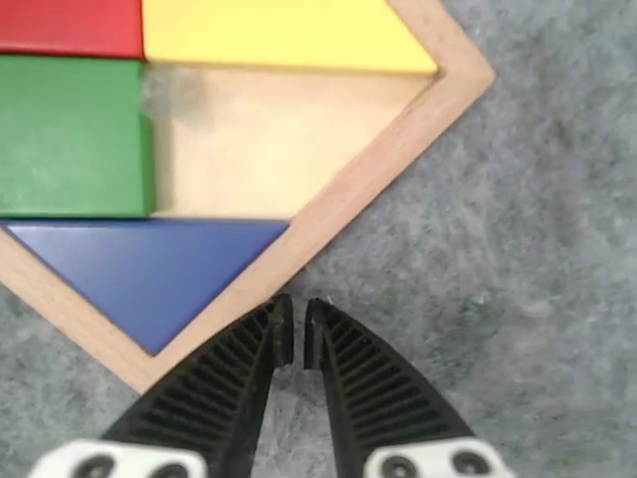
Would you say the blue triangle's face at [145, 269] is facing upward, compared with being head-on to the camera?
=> no
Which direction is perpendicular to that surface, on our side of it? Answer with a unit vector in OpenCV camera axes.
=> [0.10, 0.13, -0.99]
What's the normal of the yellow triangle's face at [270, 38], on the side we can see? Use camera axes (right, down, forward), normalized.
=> [0.11, 0.21, -0.97]
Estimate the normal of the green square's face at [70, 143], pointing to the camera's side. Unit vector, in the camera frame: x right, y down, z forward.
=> [0.11, 0.14, -0.98]
